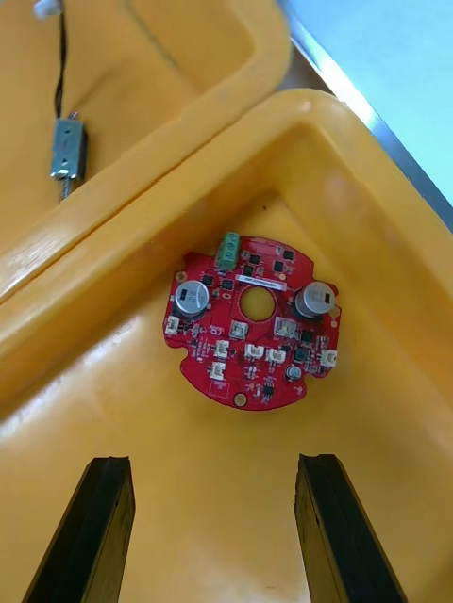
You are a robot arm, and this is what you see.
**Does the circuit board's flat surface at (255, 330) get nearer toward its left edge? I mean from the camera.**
yes

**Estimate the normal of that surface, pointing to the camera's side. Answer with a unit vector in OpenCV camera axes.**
[0.13, -0.20, -0.97]

